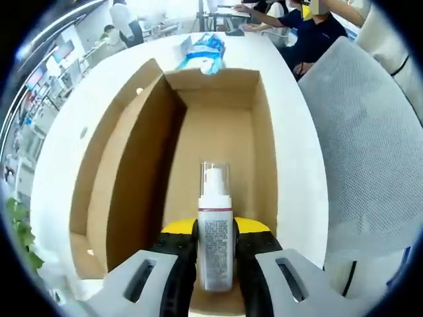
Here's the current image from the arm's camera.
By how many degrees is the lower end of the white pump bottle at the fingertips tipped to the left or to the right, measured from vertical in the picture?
1° right
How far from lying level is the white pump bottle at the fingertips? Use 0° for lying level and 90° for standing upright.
0°
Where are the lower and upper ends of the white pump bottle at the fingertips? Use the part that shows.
column 216, row 292 and column 214, row 162
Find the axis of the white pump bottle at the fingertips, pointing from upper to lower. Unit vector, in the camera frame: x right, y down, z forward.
(0.00, 0.91, -0.41)
